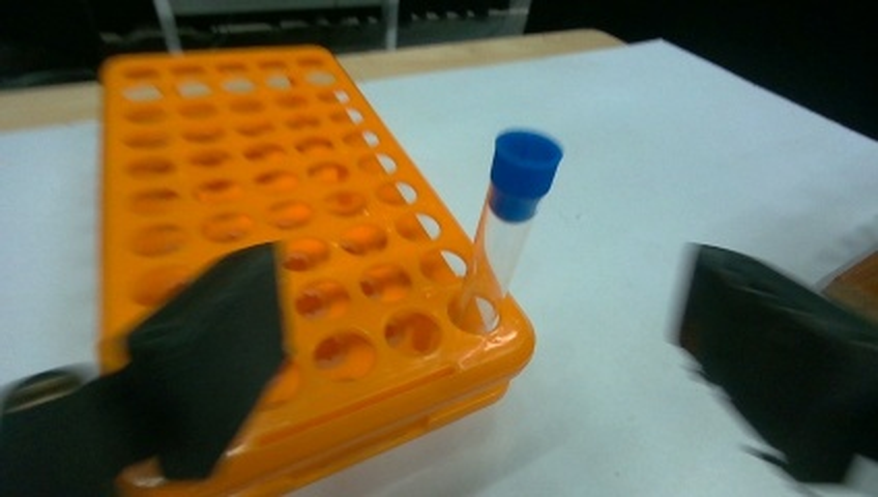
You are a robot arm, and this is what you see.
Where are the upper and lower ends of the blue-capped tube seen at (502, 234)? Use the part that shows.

(537, 133) and (468, 331)

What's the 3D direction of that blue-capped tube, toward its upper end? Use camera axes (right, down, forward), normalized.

x=0.13, y=-0.65, z=-0.75

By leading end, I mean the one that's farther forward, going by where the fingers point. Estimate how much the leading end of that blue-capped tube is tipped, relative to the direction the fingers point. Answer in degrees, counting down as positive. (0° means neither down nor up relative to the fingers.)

59

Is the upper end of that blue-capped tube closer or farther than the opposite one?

Closer.

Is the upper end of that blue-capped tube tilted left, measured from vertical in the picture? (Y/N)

N

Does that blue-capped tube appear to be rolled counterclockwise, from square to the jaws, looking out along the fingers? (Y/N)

N

